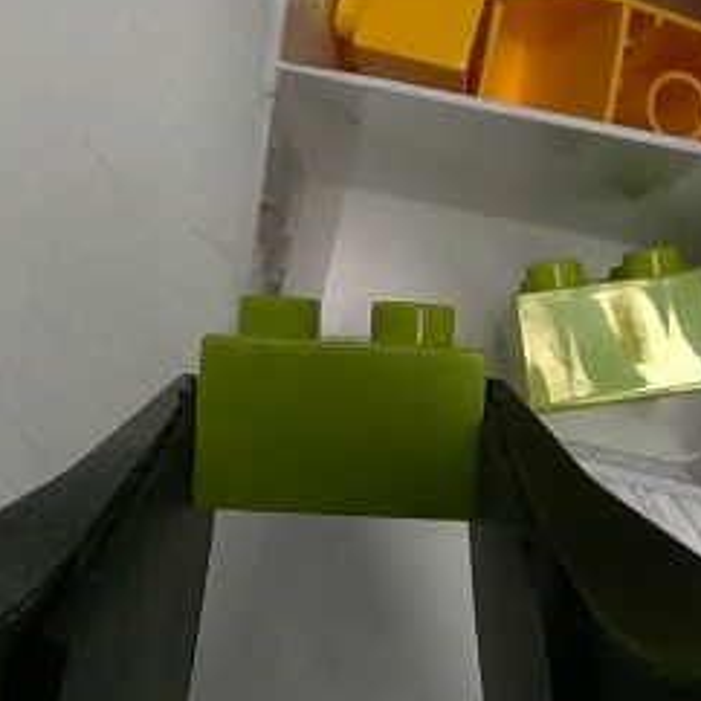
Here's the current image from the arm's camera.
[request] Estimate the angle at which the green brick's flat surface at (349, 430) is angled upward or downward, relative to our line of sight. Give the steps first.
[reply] Normal (right, down, forward): (0.02, 0.05, -1.00)
Result: 7 degrees down
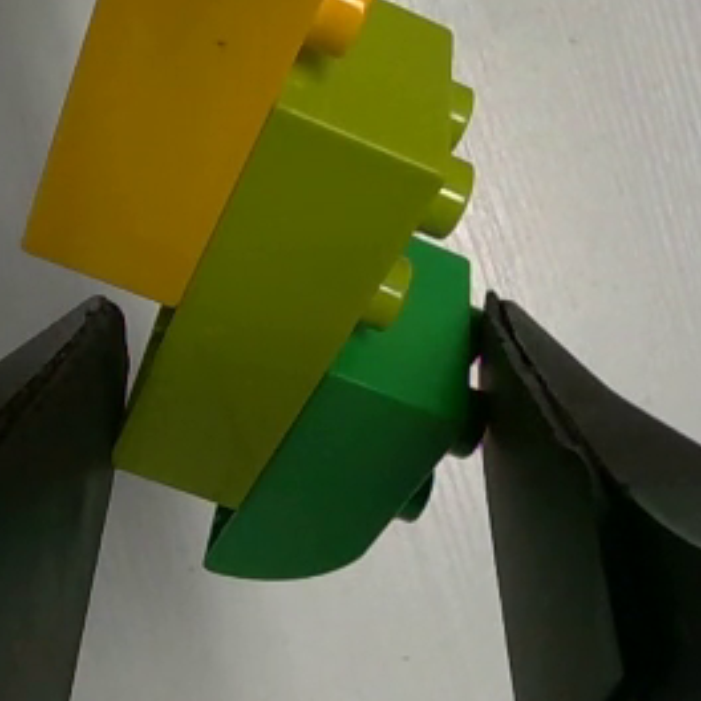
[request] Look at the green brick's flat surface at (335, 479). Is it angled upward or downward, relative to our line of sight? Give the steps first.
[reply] Normal (right, down, forward): (-0.07, 0.68, -0.73)
Result: down
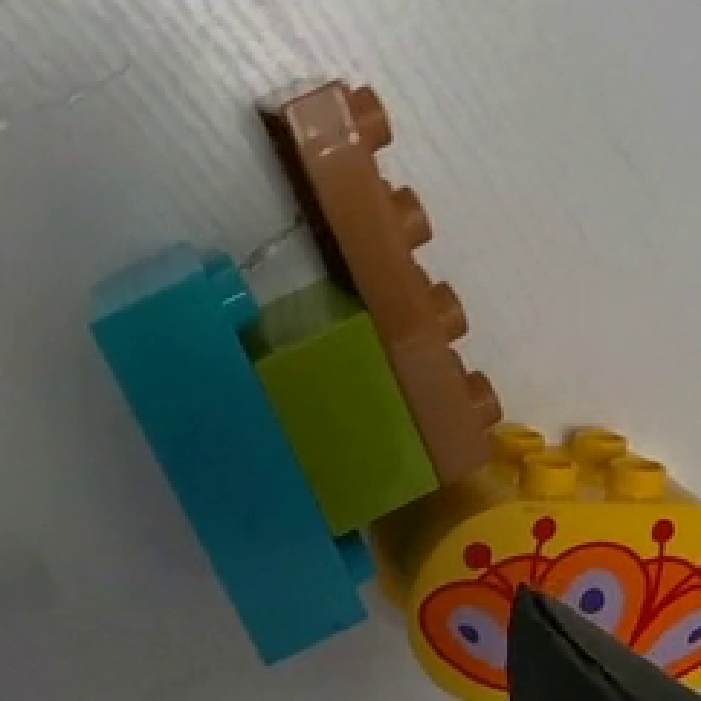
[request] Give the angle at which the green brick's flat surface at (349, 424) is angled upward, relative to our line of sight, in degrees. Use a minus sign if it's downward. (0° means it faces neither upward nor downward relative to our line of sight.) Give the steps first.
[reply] Normal (right, down, forward): (0.19, 0.24, -0.95)
Result: -18
